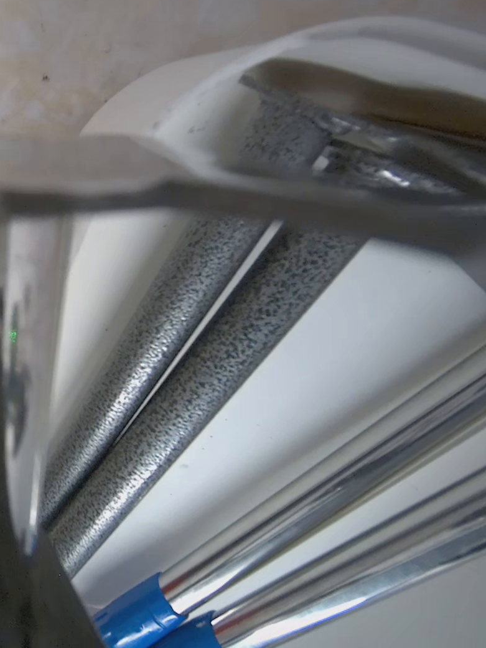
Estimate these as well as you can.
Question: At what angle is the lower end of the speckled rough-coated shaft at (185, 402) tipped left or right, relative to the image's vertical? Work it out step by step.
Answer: Ends: lower (57, 558); upper (331, 225)
Result: 39 degrees left.

